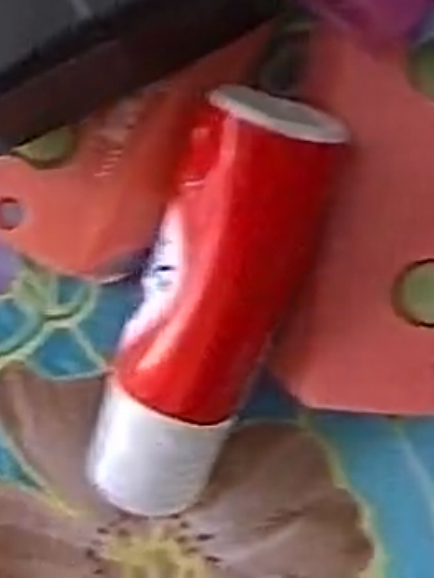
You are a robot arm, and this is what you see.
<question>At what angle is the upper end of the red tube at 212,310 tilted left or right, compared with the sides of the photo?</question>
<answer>21 deg right.</answer>
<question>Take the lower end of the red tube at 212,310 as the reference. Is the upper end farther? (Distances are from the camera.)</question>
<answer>No.</answer>
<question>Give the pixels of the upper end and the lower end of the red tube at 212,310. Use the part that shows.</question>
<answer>291,101 and 131,513</answer>
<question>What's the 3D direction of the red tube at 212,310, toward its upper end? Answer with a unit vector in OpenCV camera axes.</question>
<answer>[0.32, -0.86, -0.39]</answer>
